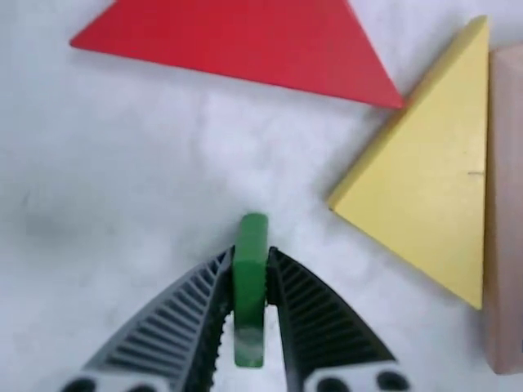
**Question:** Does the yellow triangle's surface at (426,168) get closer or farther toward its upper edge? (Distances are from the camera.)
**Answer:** closer

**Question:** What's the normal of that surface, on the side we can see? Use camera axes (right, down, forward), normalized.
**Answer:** x=0.07, y=0.37, z=-0.93

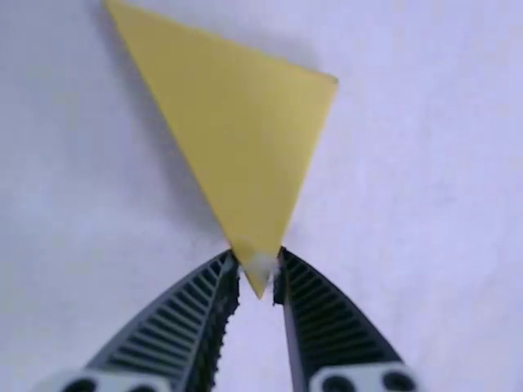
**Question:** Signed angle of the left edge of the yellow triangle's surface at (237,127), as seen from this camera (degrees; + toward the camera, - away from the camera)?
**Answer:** 2

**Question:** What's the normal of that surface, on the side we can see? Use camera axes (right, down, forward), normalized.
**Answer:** x=0.10, y=0.19, z=-0.98

